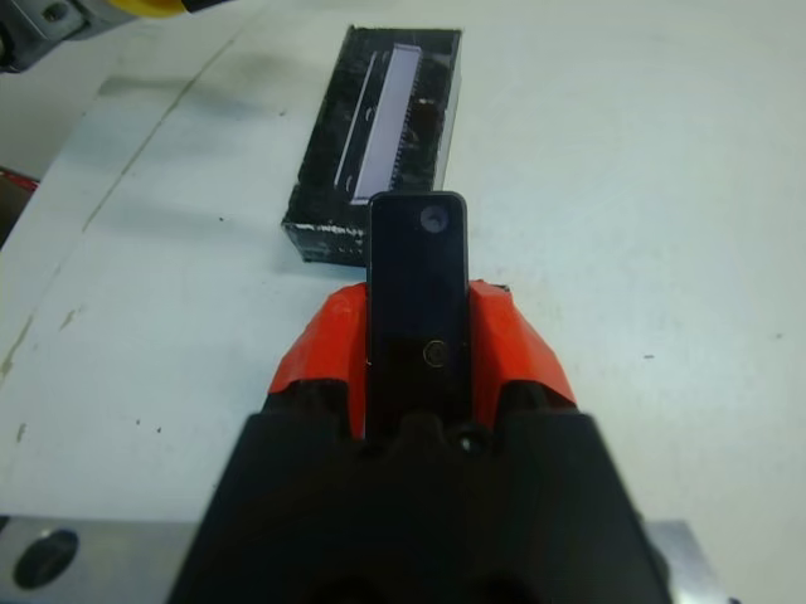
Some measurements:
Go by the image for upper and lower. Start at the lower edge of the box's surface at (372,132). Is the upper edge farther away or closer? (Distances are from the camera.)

Farther away.

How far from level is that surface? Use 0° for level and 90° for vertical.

3 degrees.

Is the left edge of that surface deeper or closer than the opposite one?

Deeper.

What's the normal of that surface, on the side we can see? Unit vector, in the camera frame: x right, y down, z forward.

(-0.09, -0.42, -0.90)

